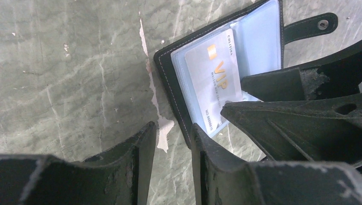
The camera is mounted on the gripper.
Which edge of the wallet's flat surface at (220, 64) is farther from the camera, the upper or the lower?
the lower edge
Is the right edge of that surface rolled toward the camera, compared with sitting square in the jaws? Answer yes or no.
no
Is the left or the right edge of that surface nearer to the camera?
the left edge
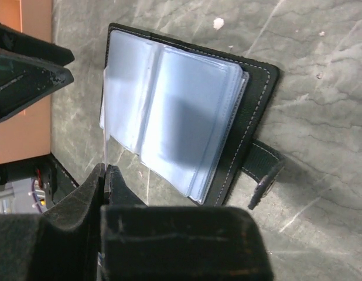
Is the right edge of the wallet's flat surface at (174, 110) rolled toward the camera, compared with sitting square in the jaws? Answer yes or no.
yes
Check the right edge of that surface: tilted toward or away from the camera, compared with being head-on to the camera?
toward
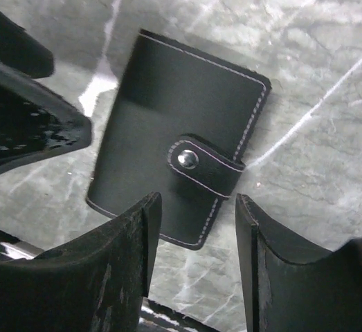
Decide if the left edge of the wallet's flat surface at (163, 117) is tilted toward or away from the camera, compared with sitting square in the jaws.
away
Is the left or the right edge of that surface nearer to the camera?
the right edge
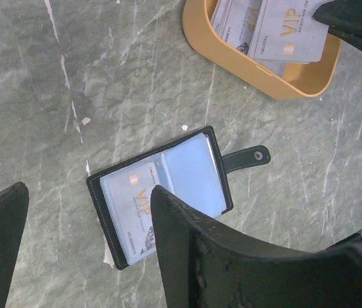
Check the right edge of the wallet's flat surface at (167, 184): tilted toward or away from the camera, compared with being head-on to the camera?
away
